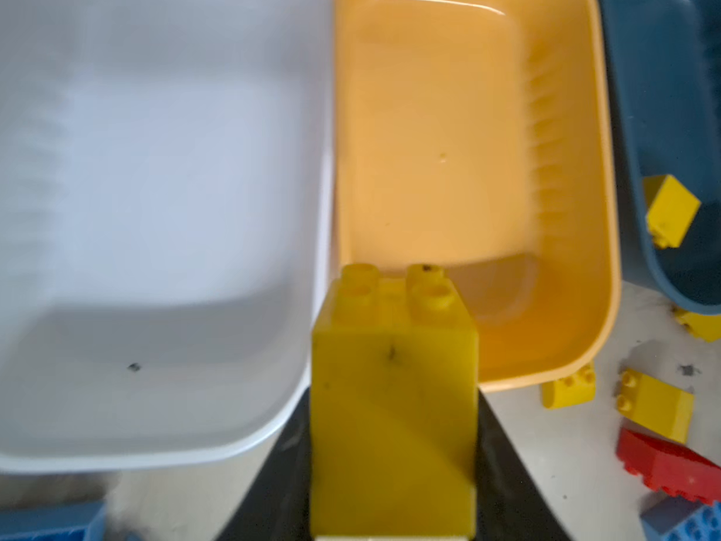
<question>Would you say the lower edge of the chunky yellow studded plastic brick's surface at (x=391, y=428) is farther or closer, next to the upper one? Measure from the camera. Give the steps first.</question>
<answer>Normal (right, down, forward): [-0.05, 0.22, -0.97]
Result: Farther.</answer>
